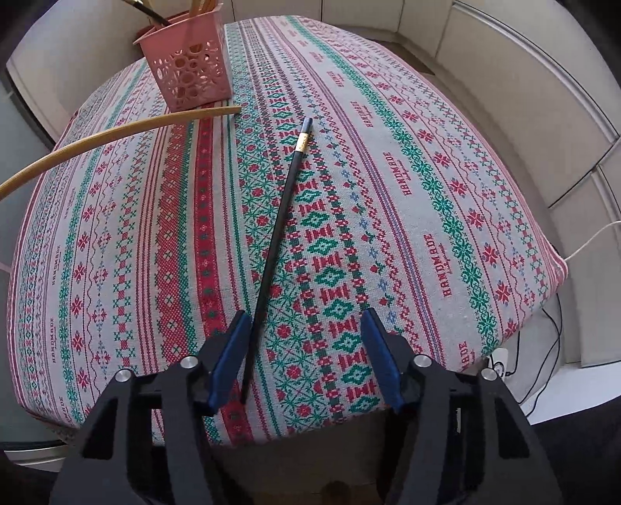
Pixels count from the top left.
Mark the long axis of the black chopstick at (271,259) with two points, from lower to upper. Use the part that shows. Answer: (242,403) and (309,117)
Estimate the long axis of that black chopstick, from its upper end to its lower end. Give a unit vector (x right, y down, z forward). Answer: x=-0.17, y=0.92, z=-0.34
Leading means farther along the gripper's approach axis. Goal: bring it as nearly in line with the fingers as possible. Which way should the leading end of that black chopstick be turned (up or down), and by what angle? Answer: turn it 56° down
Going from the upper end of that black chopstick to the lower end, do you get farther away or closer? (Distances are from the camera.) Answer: closer
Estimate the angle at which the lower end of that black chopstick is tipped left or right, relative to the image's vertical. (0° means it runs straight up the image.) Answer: 13° left
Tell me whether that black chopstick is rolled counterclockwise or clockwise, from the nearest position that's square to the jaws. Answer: clockwise
